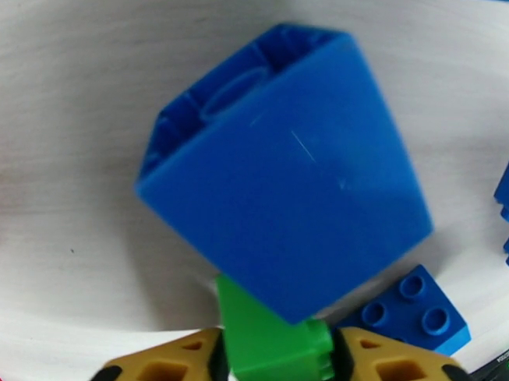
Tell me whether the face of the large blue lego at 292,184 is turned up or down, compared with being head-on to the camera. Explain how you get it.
Normal (right, down, forward): x=0.18, y=0.47, z=-0.86
Result: down
